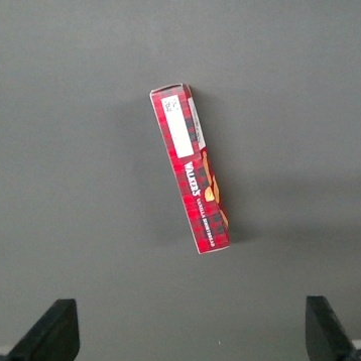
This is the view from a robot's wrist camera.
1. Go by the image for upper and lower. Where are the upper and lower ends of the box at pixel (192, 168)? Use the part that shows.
(167, 86) and (217, 250)
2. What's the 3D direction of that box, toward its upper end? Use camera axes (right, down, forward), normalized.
(-0.29, -0.93, -0.23)
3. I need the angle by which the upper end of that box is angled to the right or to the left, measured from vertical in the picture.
17 degrees left
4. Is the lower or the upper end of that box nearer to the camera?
upper
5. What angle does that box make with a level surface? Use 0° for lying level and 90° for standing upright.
3 degrees
